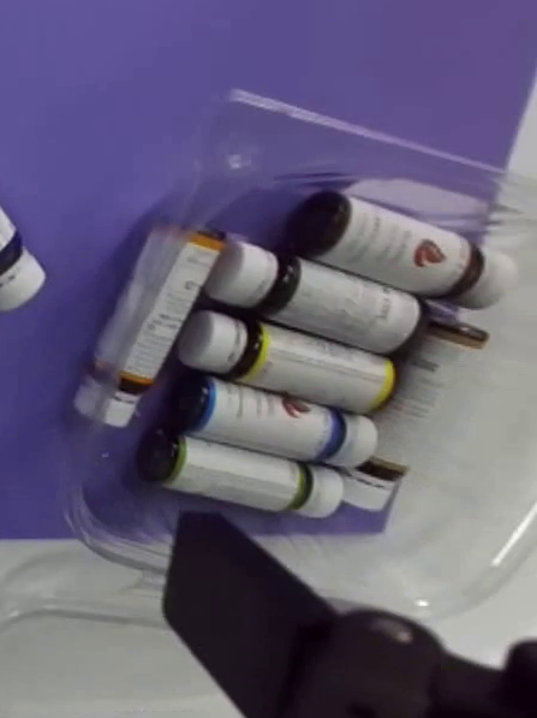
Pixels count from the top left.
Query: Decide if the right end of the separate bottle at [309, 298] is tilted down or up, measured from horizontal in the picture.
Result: down
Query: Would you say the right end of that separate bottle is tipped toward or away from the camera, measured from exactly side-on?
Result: away
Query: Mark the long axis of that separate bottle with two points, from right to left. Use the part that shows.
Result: [414, 333] and [214, 265]
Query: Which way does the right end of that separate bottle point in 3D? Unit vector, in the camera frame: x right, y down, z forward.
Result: x=0.79, y=0.32, z=0.53
